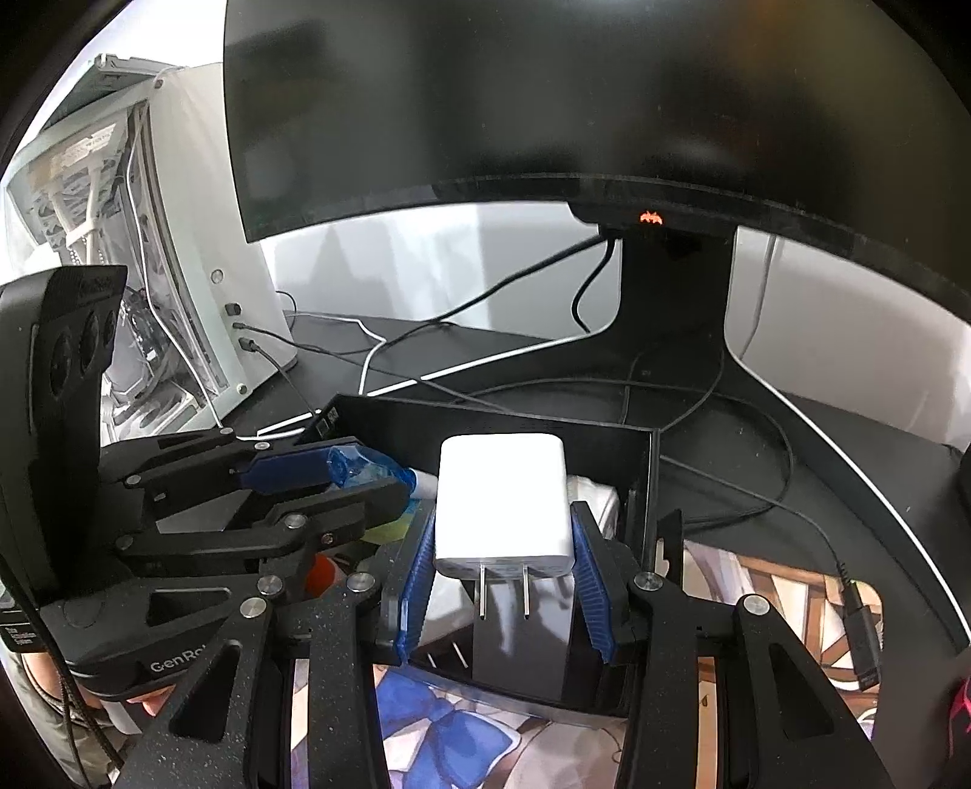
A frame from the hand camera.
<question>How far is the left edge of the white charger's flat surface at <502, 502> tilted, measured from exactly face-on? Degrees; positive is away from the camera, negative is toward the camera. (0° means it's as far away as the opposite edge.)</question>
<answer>5</answer>
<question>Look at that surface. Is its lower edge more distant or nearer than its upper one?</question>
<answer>Nearer.</answer>
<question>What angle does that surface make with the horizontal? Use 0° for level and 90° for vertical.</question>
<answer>10 deg.</answer>
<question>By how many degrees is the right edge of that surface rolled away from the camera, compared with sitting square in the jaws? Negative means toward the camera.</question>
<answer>-4</answer>
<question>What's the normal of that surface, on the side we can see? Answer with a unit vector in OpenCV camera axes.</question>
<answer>[-0.10, -0.70, -0.71]</answer>
